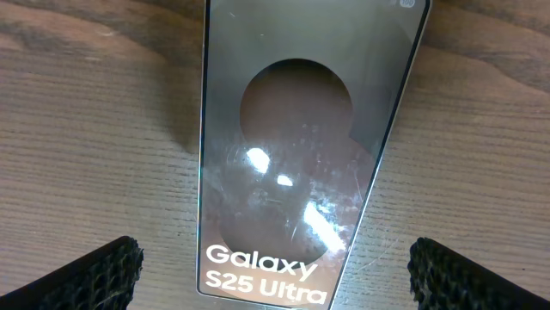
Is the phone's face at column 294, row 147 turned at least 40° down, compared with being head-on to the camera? nope
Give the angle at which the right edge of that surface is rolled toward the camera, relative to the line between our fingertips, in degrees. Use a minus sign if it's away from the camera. 3
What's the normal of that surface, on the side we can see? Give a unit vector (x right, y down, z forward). (-0.07, 0.41, -0.91)
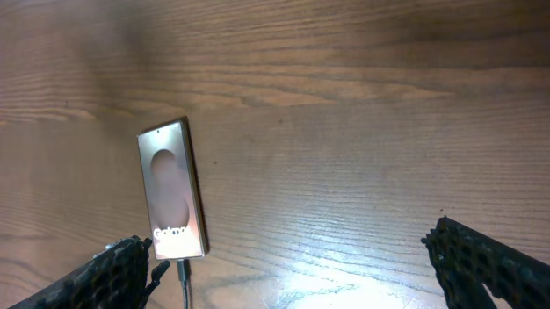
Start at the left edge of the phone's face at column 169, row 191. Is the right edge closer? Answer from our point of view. yep
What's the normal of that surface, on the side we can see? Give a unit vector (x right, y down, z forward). (-0.40, 0.00, -0.92)
